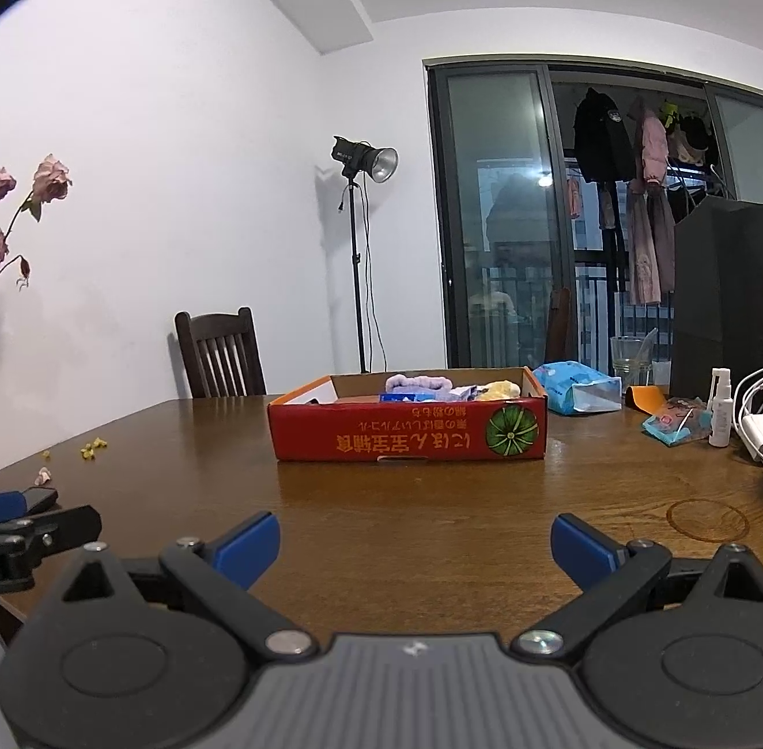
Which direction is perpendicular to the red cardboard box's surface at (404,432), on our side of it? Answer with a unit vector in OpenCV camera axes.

x=-0.21, y=0.21, z=-0.95

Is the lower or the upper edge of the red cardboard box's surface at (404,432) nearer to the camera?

Upper

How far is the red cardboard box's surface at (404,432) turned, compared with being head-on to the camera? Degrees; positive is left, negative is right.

10

